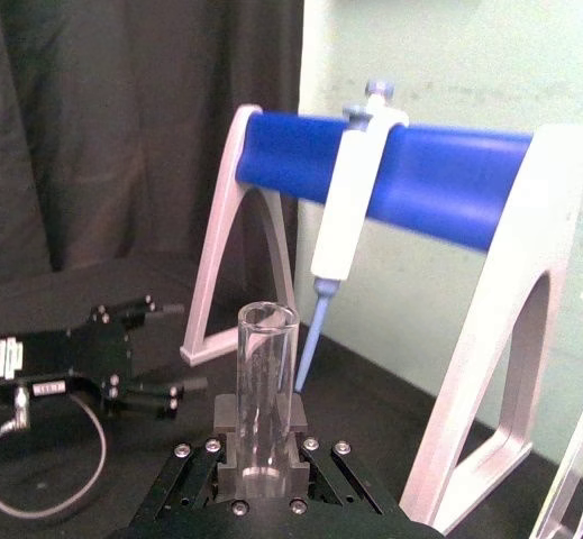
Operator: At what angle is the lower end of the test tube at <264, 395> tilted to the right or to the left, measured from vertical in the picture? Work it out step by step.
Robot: Ends: lower <264, 499>; upper <264, 302>
Result: 0 deg.
